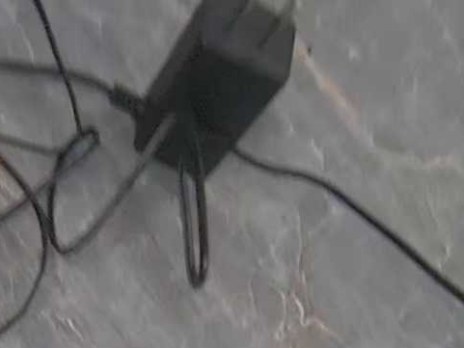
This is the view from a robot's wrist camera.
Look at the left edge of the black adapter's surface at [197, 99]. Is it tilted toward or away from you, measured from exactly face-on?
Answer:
Away from me.
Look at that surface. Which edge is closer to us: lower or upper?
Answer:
The upper edge.
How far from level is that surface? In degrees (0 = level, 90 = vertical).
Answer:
89 degrees.
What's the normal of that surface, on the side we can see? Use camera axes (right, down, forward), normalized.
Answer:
(-0.23, 0.63, -0.74)
